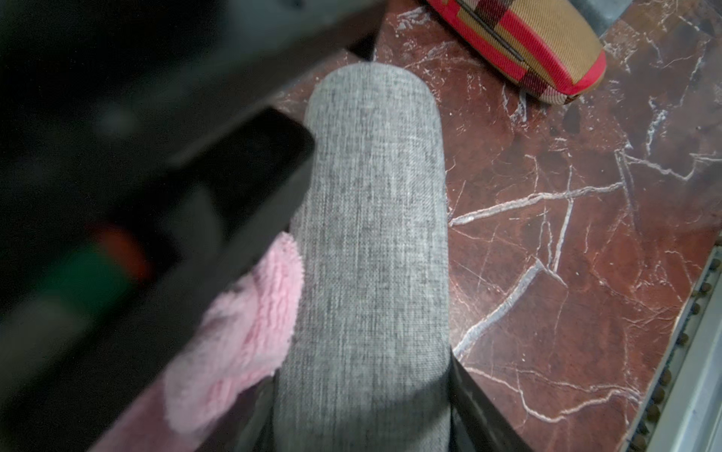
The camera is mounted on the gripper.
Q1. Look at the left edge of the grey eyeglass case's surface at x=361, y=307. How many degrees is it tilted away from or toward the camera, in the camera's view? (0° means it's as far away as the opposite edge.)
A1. 2° away from the camera

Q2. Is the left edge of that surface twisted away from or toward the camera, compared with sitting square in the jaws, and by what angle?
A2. 2° away from the camera

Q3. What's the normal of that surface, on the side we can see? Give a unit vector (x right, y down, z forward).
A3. x=-0.03, y=-0.17, z=-0.98

